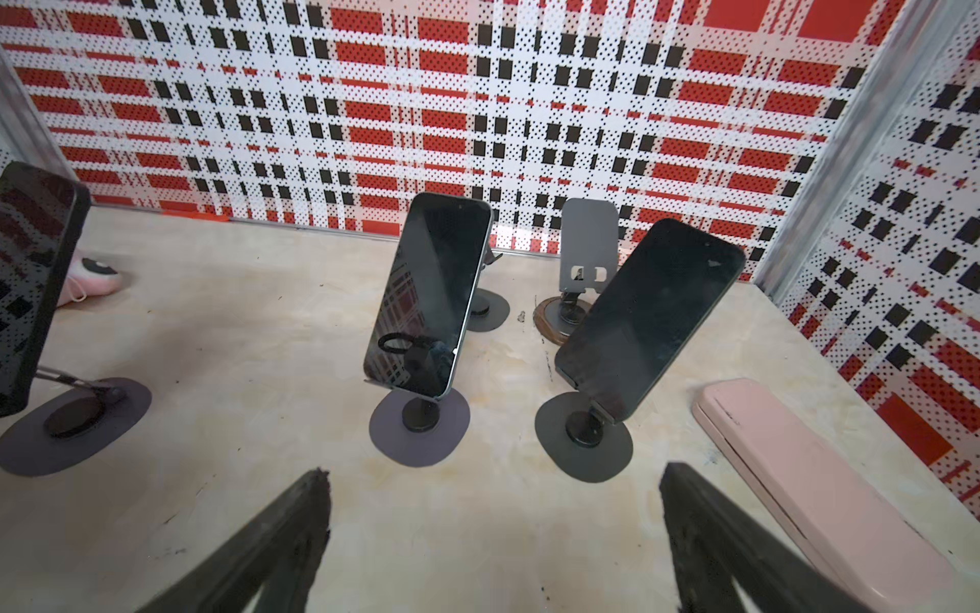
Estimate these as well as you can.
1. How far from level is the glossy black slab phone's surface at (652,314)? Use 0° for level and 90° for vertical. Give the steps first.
Normal (right, down, forward): (-0.51, -0.33, -0.79)
Up: (0.08, -0.80, -0.59)
Result: 46 degrees
